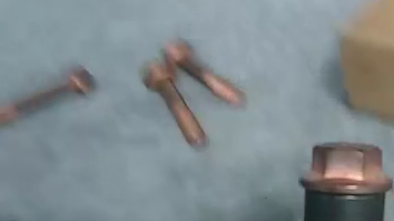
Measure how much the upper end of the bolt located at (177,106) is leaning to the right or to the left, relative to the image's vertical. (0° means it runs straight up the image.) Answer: Left by 32°
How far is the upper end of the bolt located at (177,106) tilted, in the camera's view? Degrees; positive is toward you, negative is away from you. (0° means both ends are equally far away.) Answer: -51
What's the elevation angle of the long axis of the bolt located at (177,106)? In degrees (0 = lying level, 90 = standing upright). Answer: 4°
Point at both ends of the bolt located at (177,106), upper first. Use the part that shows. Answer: (151,64) and (202,146)
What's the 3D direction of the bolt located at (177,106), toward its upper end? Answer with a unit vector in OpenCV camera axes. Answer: x=-0.34, y=-0.55, z=0.76
